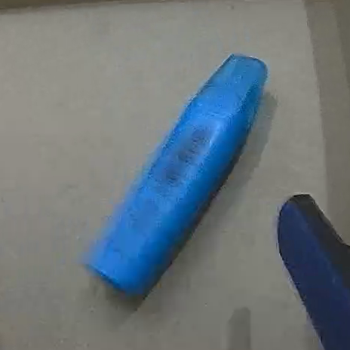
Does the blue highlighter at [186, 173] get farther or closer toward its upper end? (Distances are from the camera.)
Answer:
Farther
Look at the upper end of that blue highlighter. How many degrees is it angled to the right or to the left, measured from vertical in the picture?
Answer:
To the right by 32°
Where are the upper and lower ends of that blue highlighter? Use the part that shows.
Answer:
[254, 57] and [112, 285]
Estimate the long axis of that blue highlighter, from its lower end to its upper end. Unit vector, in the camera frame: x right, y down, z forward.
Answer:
x=0.51, y=-0.82, z=0.26
